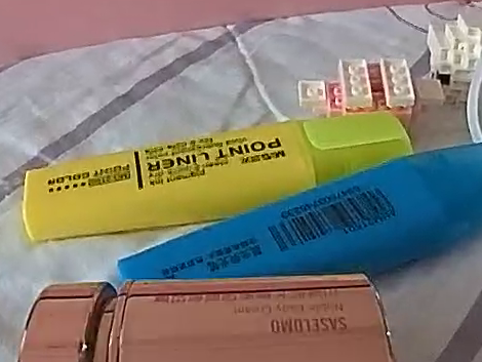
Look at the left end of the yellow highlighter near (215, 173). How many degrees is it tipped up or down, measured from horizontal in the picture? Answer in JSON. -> {"direction": "down", "degrees": 12}
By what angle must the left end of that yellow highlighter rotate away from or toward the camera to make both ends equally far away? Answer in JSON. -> {"turn": "away", "degrees": 4}
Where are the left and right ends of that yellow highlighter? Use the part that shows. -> (20, 216) and (410, 133)
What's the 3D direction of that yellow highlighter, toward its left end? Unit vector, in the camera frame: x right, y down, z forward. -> x=-0.97, y=0.21, z=-0.09
